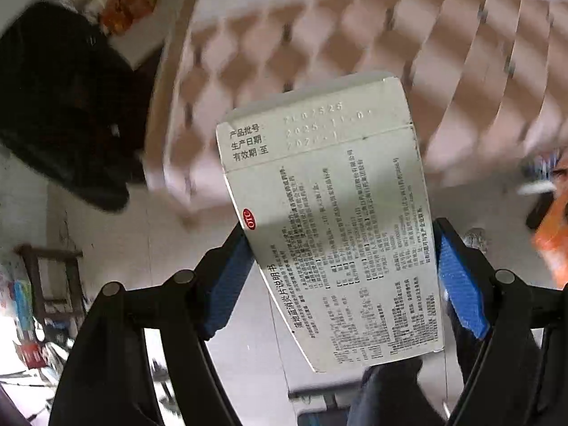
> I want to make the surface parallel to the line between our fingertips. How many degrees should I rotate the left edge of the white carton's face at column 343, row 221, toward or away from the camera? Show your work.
Normal (right, down, forward): (-0.20, 0.39, -0.90)
Line between the fingertips: (0.98, 0.03, -0.20)
Result: 0°
